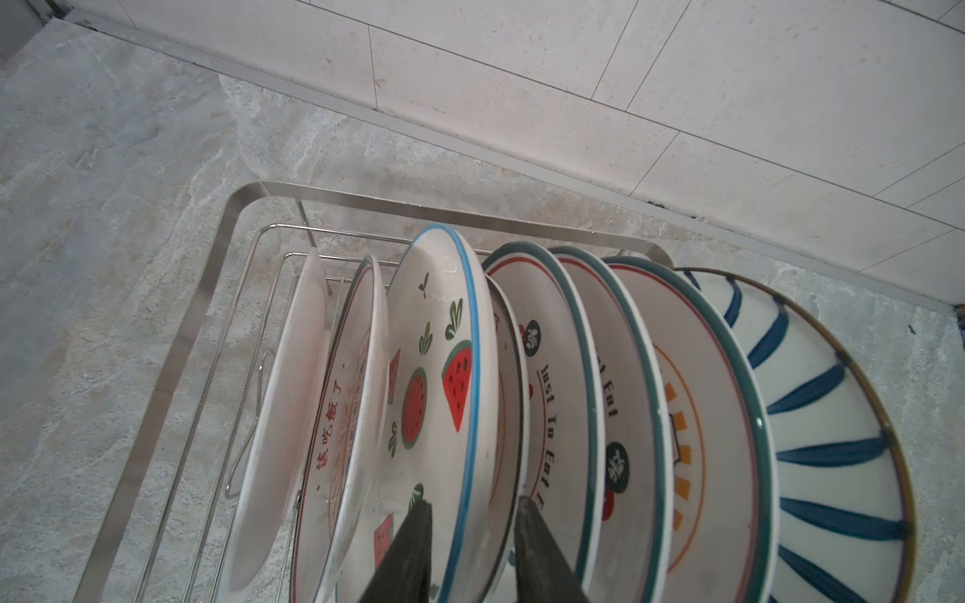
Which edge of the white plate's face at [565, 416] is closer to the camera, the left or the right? Right
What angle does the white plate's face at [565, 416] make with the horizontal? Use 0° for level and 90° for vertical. 79 degrees
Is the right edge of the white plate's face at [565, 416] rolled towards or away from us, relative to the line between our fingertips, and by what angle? 71 degrees towards
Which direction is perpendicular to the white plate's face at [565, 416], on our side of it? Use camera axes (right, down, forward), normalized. [-0.93, -0.20, -0.31]
